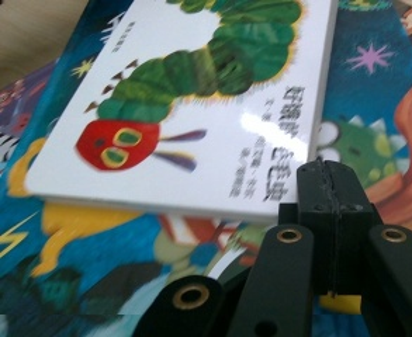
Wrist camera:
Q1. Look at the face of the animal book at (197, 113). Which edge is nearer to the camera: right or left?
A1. the right edge

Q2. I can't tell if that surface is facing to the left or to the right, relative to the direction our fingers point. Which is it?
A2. to the left

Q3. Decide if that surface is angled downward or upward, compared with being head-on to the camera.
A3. upward

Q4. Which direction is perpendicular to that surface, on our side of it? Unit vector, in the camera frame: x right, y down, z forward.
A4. x=-0.42, y=-0.45, z=-0.79

